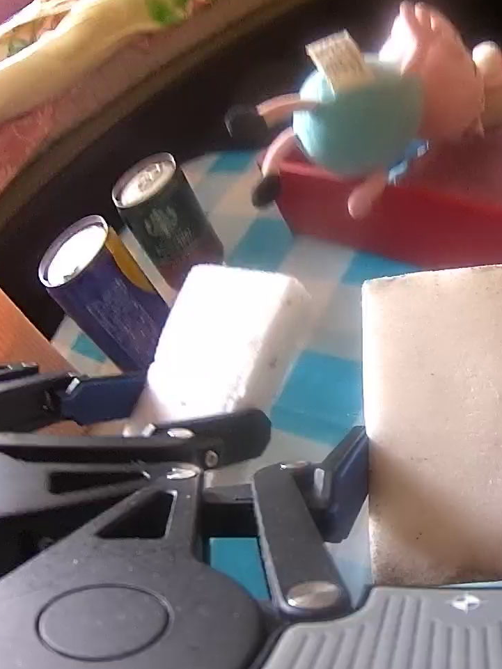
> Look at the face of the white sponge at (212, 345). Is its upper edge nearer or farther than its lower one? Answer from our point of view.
Farther.
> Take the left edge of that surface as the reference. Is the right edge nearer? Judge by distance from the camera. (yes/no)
Yes.
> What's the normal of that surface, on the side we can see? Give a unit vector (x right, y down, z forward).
[-0.53, -0.41, -0.74]
